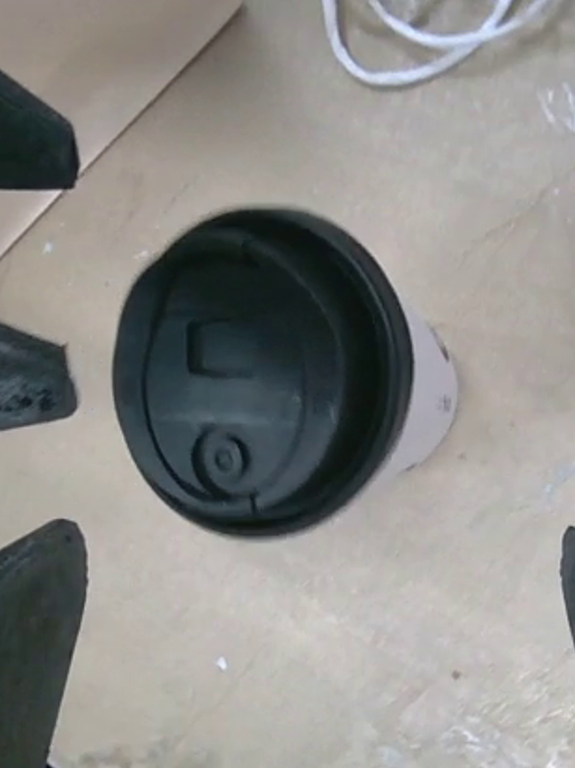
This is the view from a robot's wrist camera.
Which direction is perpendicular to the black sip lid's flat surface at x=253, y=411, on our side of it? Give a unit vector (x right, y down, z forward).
(-0.47, 0.04, -0.88)
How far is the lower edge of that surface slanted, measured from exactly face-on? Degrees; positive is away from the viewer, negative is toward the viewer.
5
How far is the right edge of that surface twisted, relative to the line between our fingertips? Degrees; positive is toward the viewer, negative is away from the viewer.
25
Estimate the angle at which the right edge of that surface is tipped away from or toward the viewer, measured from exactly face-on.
Toward by 31°.
